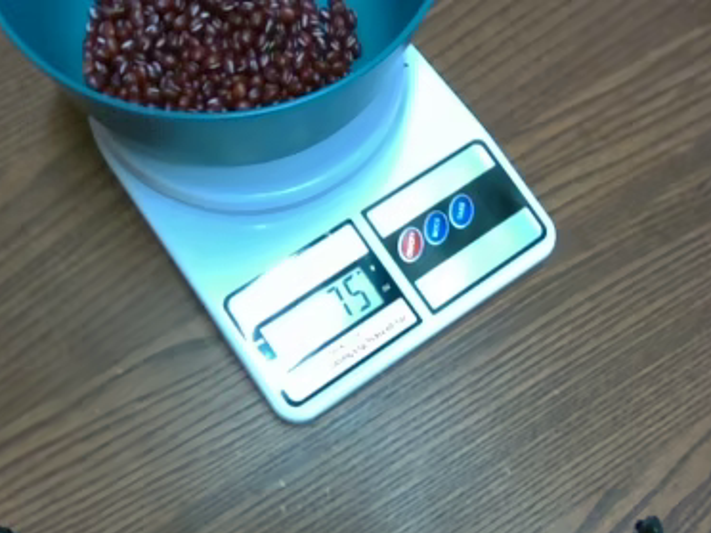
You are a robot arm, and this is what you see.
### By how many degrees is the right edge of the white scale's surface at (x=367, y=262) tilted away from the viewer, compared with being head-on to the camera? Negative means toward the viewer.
9

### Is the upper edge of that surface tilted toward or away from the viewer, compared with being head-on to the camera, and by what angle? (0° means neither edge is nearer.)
17° away.

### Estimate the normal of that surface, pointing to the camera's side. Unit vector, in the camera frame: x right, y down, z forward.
(0.12, -0.29, -0.95)

